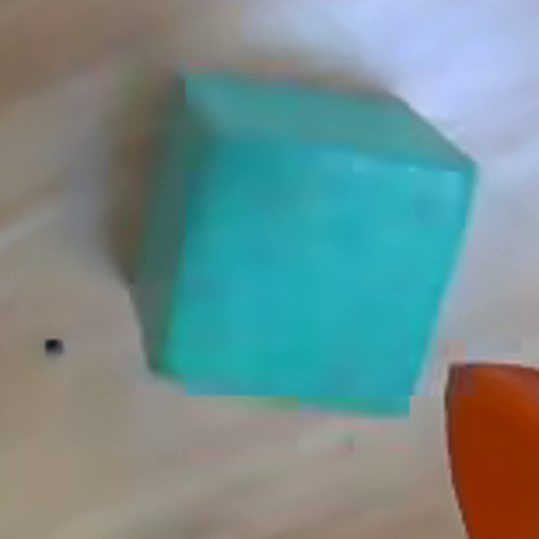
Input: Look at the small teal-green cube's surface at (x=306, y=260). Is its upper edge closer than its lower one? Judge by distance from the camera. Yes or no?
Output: yes
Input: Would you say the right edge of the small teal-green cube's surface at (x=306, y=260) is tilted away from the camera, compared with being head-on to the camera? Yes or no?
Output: yes
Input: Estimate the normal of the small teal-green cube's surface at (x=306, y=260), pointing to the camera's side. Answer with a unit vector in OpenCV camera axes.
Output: [0.15, 0.32, -0.94]
